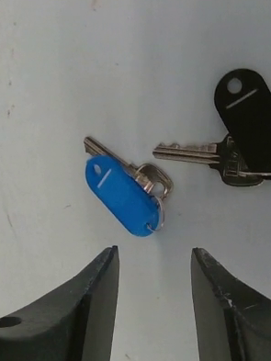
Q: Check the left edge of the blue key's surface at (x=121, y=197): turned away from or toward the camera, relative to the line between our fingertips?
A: Away from the camera.
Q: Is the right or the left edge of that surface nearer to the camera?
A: The right edge.
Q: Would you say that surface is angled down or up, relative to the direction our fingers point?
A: Up.
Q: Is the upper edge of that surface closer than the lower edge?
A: Yes.
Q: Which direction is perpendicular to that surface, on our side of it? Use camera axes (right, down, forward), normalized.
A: (-0.50, 0.16, -0.85)
